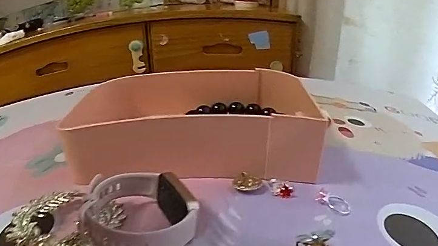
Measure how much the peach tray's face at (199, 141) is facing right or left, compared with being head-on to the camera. Left by 4 degrees.
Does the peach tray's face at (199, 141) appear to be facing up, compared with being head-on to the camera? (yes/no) No.
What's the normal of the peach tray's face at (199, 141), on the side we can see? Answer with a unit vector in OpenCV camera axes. x=-0.02, y=0.38, z=-0.93
